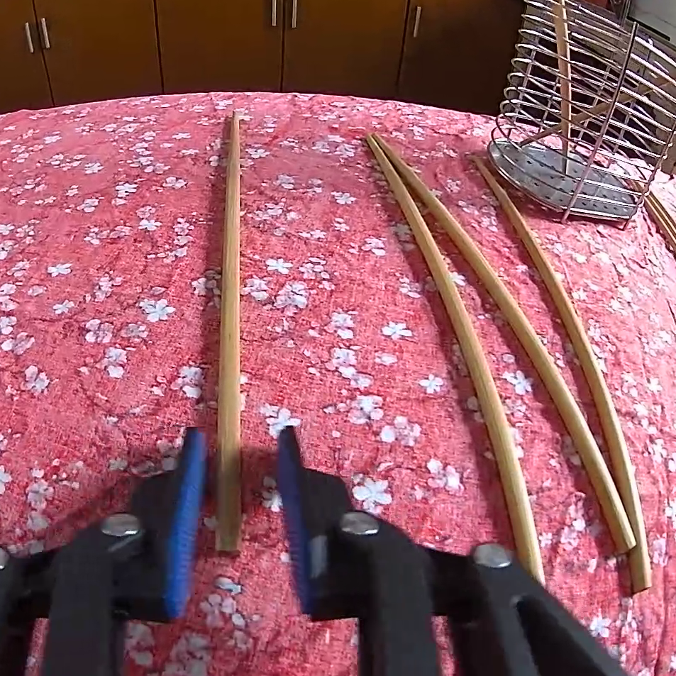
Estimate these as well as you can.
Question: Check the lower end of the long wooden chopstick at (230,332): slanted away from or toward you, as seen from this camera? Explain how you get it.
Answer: Ends: lower (228,552); upper (234,112)
Axis, upper to lower (right, down, forward): (0.14, 0.79, -0.60)
Result: Toward me.

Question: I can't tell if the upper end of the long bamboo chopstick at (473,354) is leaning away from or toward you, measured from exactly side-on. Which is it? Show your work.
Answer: Ends: upper (370,136); lower (534,586)
Axis, lower to upper (right, down, forward): (-0.16, -0.79, 0.59)
Result: Away from me.

